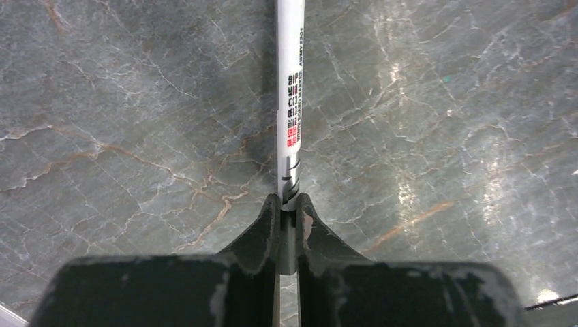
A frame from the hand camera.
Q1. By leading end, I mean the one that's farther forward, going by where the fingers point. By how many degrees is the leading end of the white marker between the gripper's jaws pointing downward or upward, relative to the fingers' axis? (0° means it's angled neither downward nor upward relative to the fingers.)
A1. 64 degrees up

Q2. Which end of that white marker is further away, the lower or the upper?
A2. lower

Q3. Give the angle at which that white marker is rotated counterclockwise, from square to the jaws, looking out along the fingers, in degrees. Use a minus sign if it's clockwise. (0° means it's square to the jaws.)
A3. -2

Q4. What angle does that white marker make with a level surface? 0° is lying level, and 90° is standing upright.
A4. 9 degrees

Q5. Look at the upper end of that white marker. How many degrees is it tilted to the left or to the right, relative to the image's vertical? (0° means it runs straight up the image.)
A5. 1 degree right

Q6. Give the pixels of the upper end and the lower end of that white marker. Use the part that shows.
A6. x=291, y=0 and x=288, y=210

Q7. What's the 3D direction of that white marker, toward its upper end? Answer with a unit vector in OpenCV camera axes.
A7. [0.01, -0.91, -0.41]

